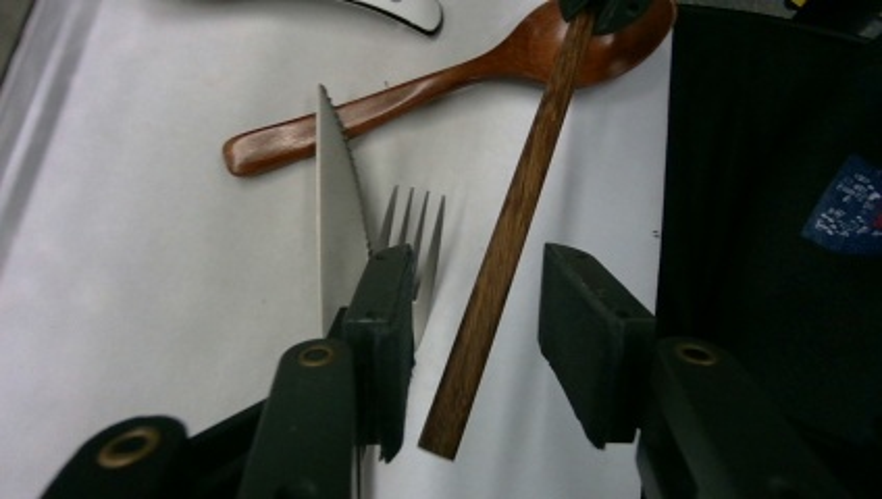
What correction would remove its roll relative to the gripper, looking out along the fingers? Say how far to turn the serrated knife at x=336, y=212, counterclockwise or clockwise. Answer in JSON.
{"turn": "CW", "degrees": 6}
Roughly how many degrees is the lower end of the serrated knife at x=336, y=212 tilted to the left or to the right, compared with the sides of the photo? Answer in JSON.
{"direction": "right", "degrees": 4}
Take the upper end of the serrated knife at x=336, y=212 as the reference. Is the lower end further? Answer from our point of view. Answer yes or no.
no
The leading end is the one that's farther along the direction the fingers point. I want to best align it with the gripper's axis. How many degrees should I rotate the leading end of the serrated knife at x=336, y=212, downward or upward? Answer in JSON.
{"turn": "down", "degrees": 64}
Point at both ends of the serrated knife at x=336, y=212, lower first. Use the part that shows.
x=344, y=332 and x=328, y=86
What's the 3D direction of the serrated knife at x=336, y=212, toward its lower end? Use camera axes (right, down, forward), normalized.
x=0.10, y=0.99, z=-0.14
